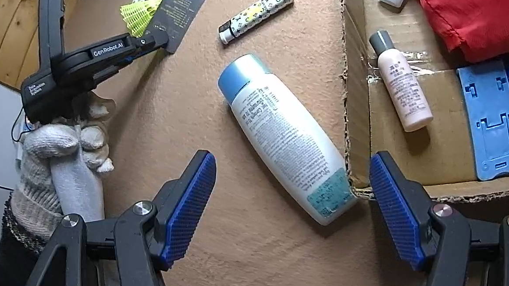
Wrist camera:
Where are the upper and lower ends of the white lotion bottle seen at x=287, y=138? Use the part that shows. x=231, y=61 and x=344, y=213
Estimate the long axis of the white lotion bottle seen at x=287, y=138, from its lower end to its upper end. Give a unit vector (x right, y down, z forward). [-0.51, -0.77, 0.37]
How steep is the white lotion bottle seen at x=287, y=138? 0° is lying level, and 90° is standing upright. 3°
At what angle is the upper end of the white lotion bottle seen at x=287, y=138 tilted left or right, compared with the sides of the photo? left by 37°
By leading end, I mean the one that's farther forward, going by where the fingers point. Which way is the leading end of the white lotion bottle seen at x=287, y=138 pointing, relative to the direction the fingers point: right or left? left
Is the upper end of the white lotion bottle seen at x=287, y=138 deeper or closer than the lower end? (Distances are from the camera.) deeper
